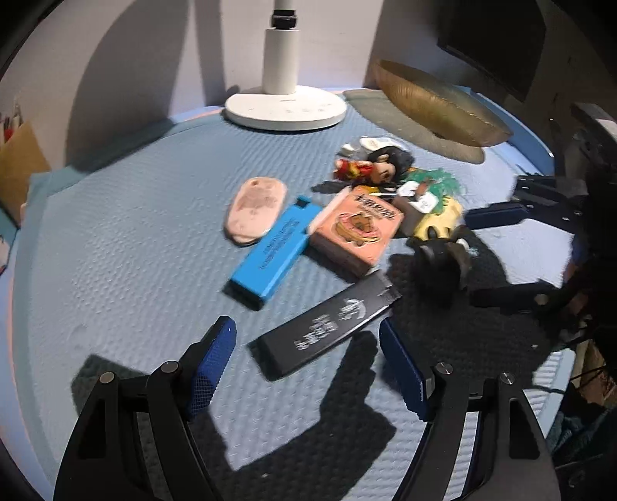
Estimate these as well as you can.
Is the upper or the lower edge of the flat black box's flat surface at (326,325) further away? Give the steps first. Normal (right, down, forward): [0.14, -0.53, -0.84]
Result: upper
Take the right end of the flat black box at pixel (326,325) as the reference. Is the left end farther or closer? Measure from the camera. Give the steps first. Ends: left (260,364); right (390,281)
Axis, right to left (right, down, forward): [-0.83, 0.40, -0.39]
Result: closer
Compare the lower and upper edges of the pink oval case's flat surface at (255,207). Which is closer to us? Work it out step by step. Normal (right, down, forward): [0.08, -0.52, -0.85]
Result: lower
